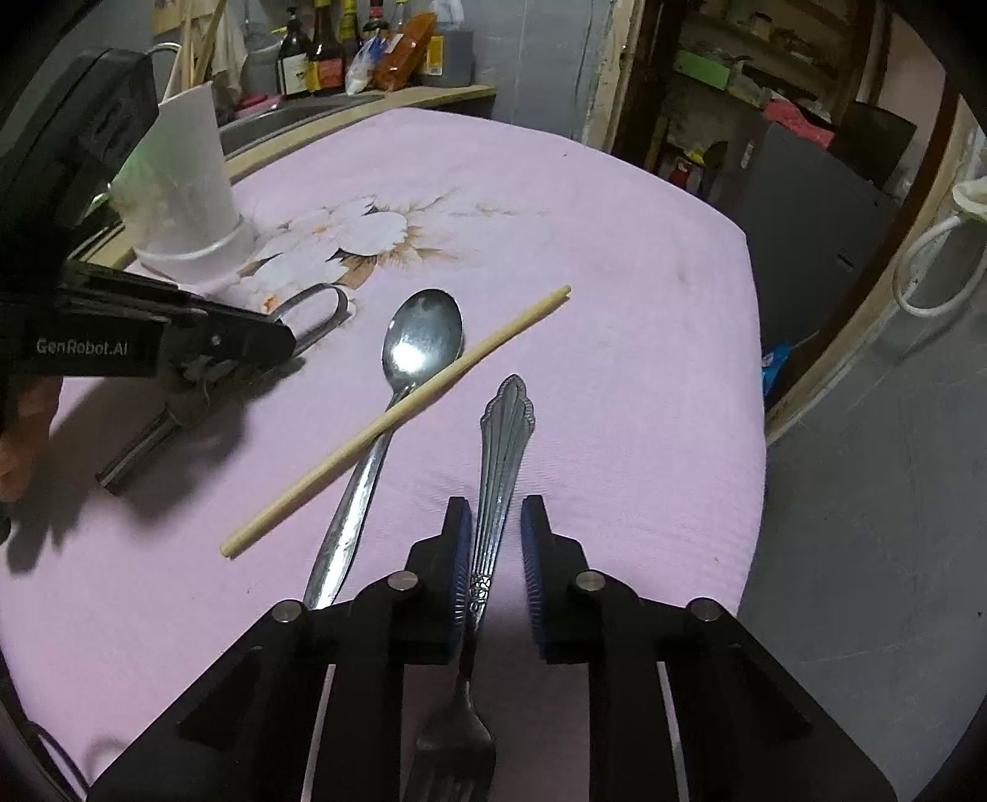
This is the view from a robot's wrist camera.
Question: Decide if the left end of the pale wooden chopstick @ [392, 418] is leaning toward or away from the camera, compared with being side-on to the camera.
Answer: Toward the camera.

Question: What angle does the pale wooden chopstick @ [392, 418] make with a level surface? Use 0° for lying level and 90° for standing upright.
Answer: 1°.

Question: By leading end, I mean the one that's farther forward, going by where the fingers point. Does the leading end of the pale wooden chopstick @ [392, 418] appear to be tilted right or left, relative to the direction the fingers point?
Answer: Right.

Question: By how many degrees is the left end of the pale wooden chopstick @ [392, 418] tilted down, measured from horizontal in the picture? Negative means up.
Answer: 38

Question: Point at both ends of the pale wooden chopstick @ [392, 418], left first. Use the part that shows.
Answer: [224, 556] and [570, 288]

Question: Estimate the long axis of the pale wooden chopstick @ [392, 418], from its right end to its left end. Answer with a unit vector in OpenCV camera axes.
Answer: [-0.69, 0.58, -0.43]

